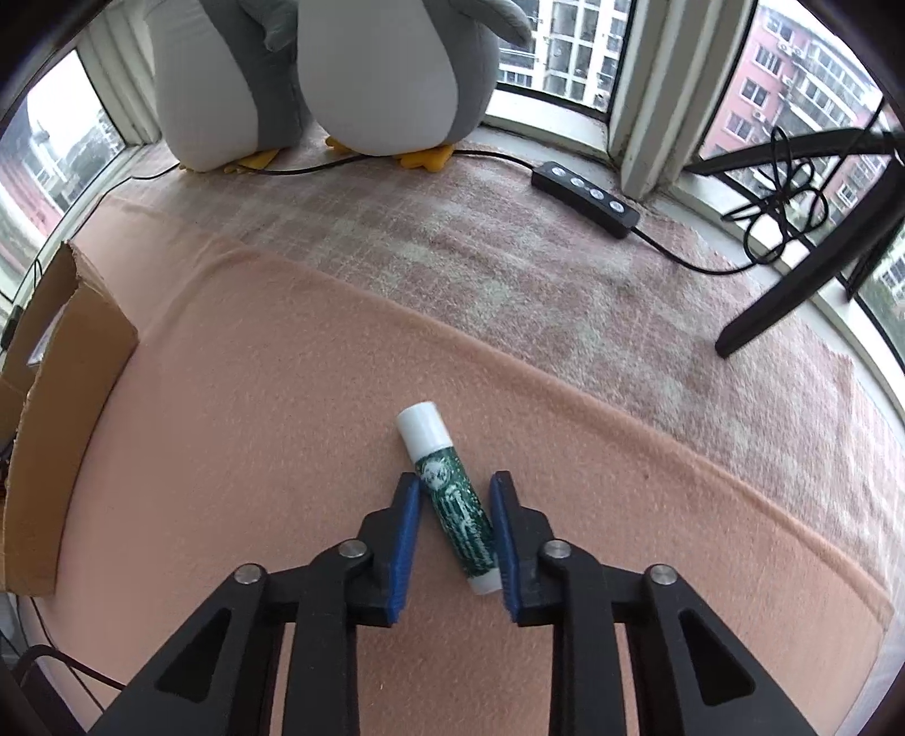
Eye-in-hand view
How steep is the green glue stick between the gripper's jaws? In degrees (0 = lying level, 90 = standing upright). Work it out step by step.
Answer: Ends: lower (495, 591); upper (414, 405)
Axis, upper to lower (right, down, forward): (0.39, 0.84, -0.38)
Up: (-0.03, -0.40, -0.91)
Result: 0°
